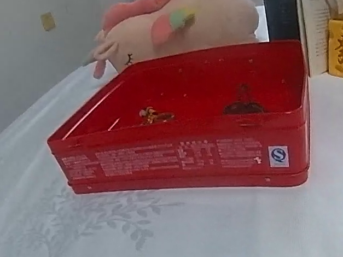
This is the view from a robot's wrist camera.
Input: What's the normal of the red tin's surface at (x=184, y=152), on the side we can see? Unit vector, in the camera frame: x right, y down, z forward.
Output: x=-0.31, y=0.47, z=-0.83
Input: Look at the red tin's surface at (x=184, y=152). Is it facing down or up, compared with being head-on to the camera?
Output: down
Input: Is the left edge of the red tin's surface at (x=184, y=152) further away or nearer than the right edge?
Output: further away
